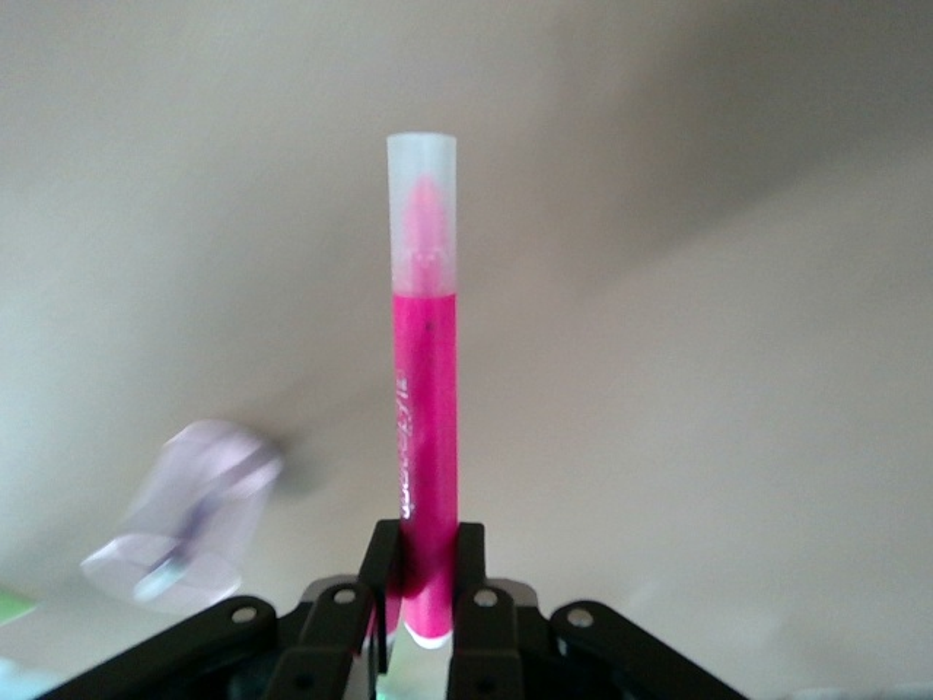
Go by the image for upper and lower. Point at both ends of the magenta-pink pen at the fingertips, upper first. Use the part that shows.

(422, 133) and (430, 647)

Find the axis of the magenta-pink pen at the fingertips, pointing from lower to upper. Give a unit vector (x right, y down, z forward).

[0.00, -0.98, -0.19]

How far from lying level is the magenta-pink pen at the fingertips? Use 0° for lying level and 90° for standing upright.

33°

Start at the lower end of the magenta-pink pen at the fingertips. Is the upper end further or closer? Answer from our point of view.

Closer

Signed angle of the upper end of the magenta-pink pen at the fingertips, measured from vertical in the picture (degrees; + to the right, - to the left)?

-1

